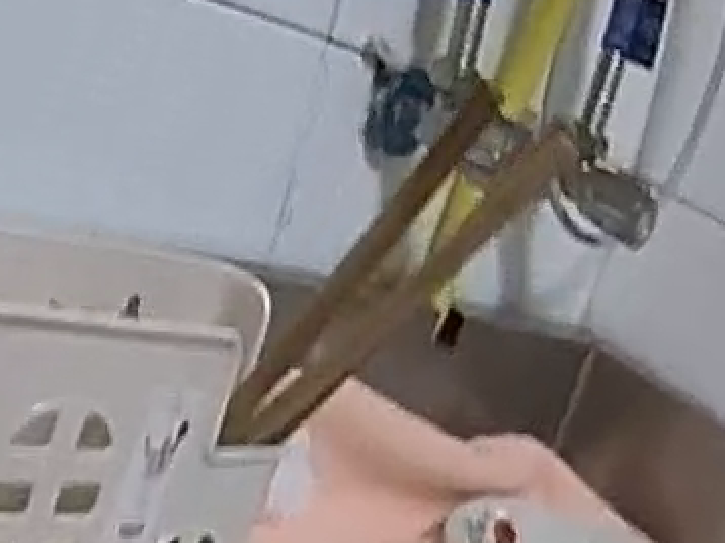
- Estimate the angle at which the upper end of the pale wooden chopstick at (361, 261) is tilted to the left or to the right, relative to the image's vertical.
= right by 39°
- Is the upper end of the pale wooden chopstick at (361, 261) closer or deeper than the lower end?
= closer
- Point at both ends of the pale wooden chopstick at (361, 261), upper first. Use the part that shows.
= (497, 89) and (218, 431)
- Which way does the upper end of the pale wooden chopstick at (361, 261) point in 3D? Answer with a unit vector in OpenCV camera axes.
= [0.58, -0.65, -0.49]
